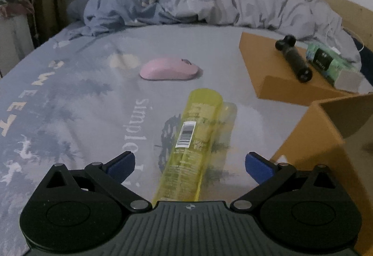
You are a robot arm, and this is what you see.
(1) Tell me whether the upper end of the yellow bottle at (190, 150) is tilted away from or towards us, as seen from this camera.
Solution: Away from us
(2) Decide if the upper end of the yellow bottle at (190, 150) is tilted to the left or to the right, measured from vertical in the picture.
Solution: To the right
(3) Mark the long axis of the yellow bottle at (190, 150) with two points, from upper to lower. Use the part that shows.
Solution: (208, 88) and (171, 210)
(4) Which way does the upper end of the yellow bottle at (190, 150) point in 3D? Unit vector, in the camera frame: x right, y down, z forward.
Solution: (0.26, -0.77, 0.58)
